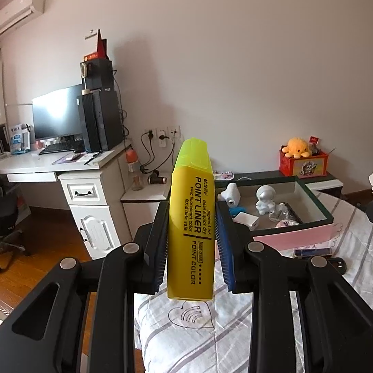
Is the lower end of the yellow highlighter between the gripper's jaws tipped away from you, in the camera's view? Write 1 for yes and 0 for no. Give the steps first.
Ends: lower (189,300); upper (194,138)
Axis, upper to lower (right, down, forward): [-0.04, 0.90, -0.44]
Result: 0
